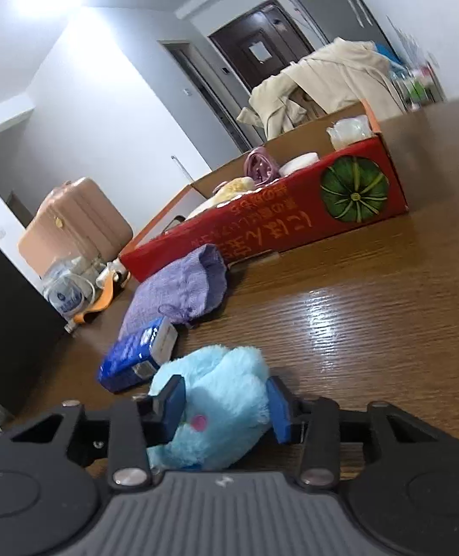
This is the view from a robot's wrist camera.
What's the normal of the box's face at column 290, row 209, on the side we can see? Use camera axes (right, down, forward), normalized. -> x=-0.31, y=0.64, z=-0.70
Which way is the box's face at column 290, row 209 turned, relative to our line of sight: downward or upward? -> Down
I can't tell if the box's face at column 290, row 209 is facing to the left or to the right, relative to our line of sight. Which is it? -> Left
